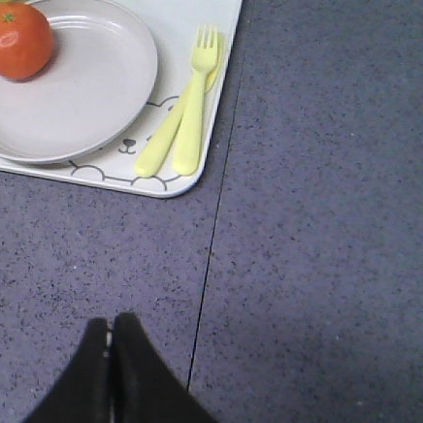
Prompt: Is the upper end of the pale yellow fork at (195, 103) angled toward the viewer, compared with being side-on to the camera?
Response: nope

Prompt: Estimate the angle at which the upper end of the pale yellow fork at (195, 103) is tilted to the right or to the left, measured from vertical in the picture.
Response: right by 10 deg

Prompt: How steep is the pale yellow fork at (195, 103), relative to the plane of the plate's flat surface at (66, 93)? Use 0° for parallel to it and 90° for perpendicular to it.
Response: 1 deg

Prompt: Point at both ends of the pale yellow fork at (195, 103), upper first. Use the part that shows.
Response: (209, 25) and (183, 175)

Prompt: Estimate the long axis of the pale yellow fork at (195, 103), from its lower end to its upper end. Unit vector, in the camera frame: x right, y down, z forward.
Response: [0.12, -0.89, 0.43]

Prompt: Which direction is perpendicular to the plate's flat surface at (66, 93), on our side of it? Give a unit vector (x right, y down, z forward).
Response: [0.04, -0.45, -0.89]

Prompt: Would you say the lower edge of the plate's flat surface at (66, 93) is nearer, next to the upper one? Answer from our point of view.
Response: yep

